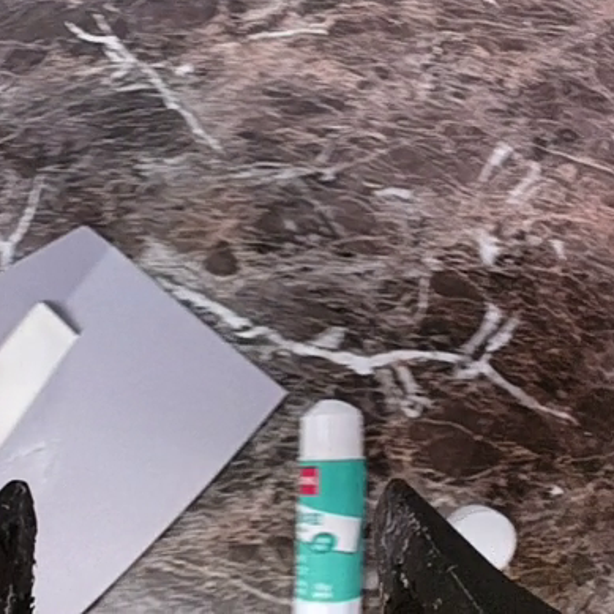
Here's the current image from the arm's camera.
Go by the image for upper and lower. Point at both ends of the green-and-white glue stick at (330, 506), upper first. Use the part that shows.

(330, 399) and (327, 613)

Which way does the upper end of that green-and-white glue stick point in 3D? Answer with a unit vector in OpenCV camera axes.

x=-0.03, y=-0.95, z=0.31

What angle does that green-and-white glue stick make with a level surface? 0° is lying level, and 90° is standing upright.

2°

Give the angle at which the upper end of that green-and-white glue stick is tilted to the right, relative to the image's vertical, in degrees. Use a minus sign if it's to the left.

1

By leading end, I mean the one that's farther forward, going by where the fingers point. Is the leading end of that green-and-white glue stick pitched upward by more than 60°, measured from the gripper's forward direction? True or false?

false

